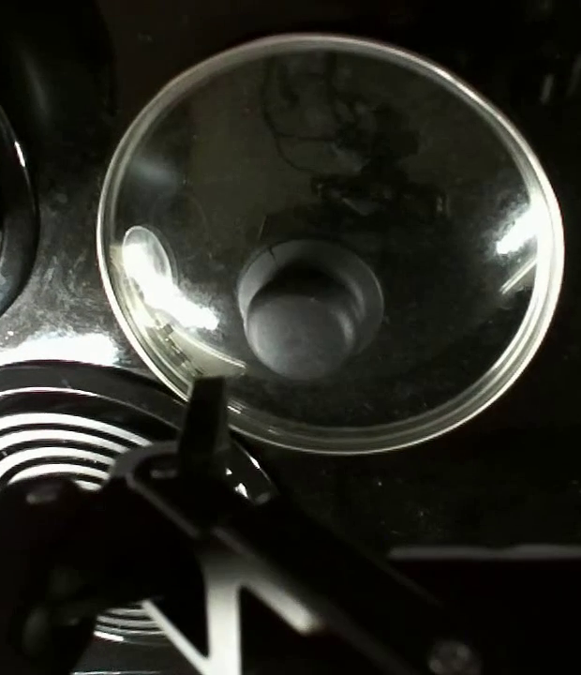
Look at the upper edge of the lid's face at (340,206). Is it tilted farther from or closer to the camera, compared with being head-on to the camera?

closer

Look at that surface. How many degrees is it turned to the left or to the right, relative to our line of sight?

5° left

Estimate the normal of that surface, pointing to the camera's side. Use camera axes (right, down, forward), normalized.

(-0.14, 0.57, -0.81)

